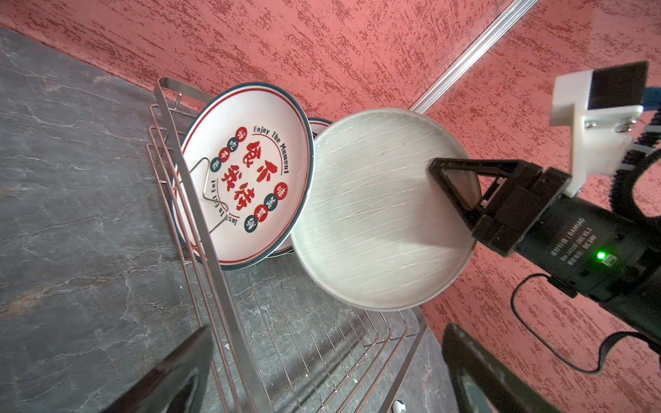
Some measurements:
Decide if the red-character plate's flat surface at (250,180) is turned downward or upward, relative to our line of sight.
Up
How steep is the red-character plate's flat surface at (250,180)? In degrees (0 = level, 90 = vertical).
76°
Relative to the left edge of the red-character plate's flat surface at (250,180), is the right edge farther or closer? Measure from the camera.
Closer
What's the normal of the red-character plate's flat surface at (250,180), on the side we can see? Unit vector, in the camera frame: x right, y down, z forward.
[-0.37, -0.18, -0.91]
